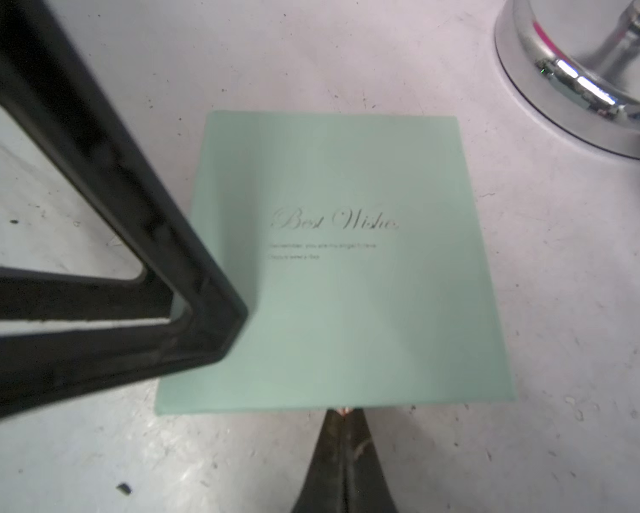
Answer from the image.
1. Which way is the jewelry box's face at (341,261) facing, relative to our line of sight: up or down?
Up
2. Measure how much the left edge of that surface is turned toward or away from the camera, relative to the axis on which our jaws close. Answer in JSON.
{"direction": "toward", "degrees": 7}
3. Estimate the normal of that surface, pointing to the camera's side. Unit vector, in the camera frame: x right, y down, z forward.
(0.04, -0.45, -0.89)
